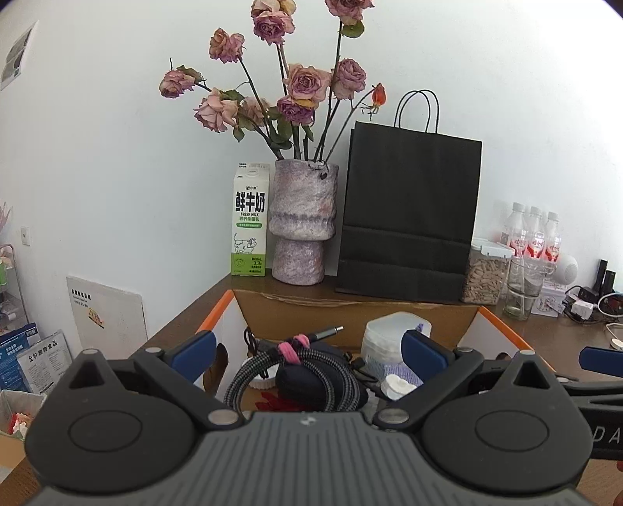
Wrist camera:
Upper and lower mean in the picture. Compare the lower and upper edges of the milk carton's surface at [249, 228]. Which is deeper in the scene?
lower
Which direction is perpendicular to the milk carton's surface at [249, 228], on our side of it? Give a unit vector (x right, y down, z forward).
x=0.10, y=0.23, z=-0.97
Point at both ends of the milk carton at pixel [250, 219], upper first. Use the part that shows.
[254, 163] and [248, 275]
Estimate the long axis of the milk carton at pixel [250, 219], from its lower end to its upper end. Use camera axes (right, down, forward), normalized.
x=0.08, y=-0.97, z=-0.21
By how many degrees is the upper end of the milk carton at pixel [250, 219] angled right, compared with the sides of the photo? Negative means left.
3
